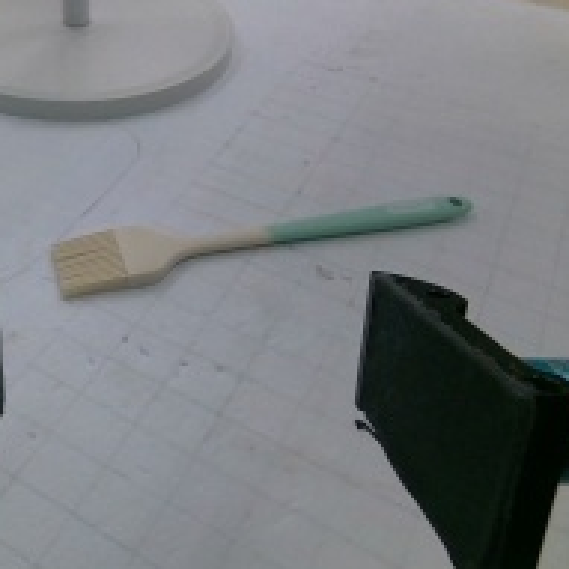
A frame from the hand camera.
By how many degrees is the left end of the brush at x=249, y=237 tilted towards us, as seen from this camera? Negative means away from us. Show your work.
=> Ends: left x=53, y=269; right x=469, y=203
Axis, right to left (right, down, forward): [-0.89, 0.16, -0.42]
Result: 25
